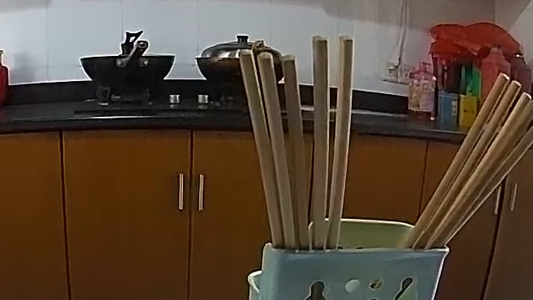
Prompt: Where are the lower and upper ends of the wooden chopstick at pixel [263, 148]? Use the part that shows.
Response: [278, 247] and [244, 50]

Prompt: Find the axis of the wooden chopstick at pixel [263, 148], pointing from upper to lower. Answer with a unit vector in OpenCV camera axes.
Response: x=0.13, y=0.85, z=0.51

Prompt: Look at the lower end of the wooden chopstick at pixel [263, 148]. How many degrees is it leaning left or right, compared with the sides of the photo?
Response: right by 10 degrees

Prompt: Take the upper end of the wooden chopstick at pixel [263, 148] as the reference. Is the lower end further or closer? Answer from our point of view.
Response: further

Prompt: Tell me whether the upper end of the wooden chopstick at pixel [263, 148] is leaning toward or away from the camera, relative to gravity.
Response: toward

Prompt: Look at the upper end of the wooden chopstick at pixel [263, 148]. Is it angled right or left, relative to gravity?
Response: left

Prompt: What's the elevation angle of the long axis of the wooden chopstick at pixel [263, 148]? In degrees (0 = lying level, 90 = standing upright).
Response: 63 degrees

